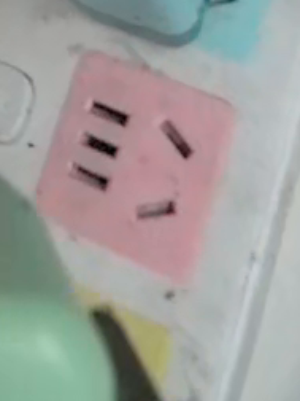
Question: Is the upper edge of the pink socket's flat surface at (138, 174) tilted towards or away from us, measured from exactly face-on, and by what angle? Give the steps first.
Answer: Normal (right, down, forward): (-0.13, -0.11, -0.99)
Result: 7 deg away from us.

